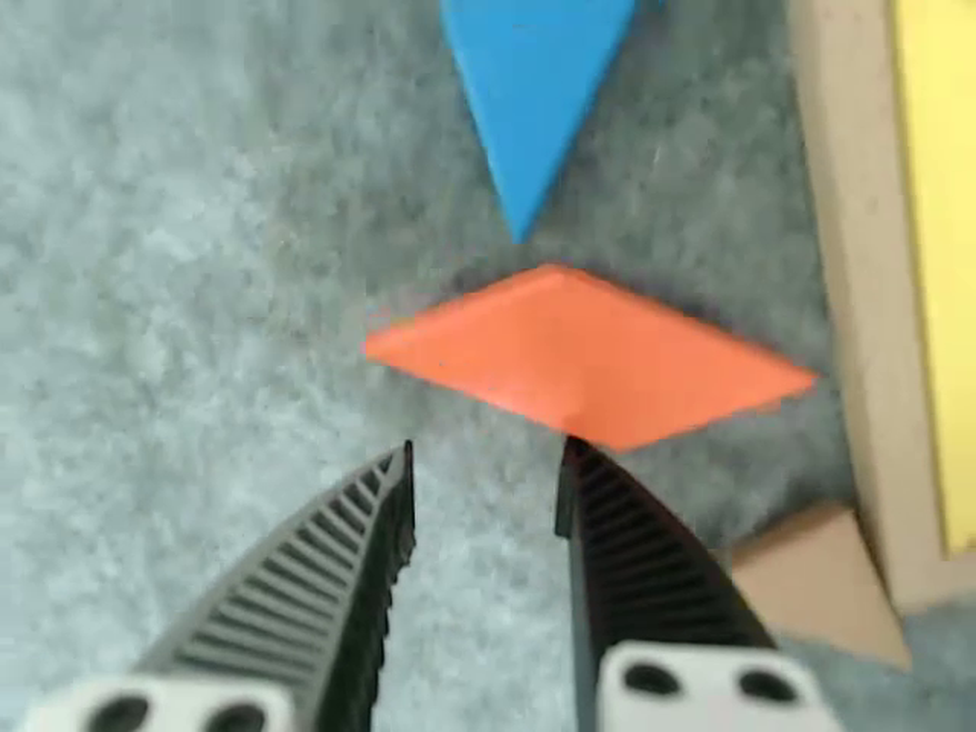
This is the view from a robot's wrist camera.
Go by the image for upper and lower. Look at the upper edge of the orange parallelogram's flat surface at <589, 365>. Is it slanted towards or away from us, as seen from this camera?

Towards us

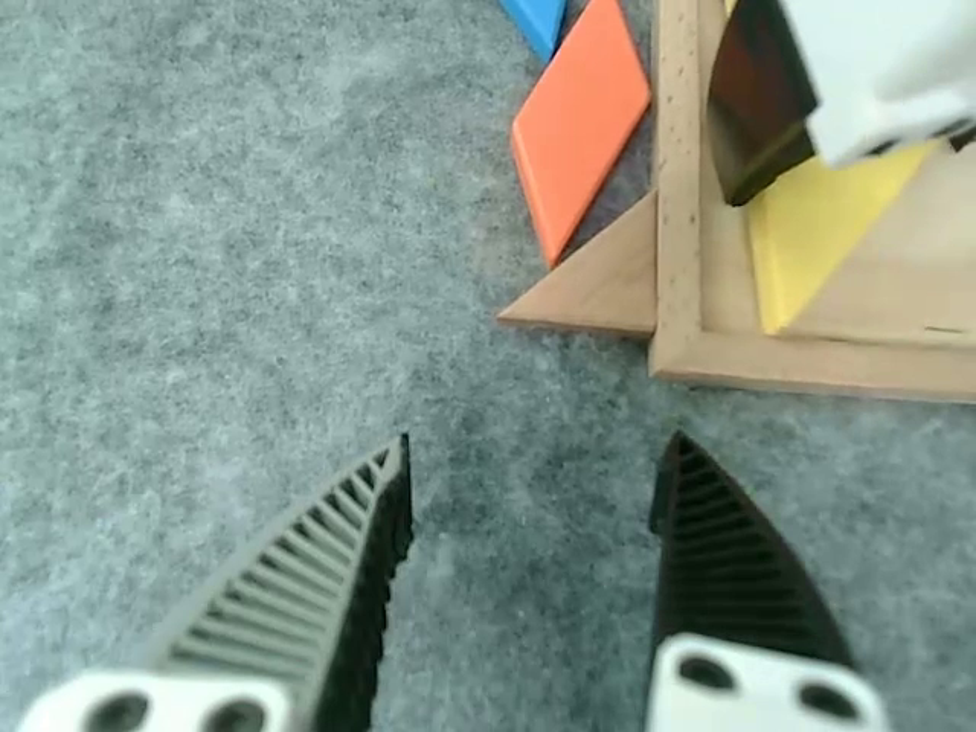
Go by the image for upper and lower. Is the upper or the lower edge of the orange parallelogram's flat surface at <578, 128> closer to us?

The lower edge

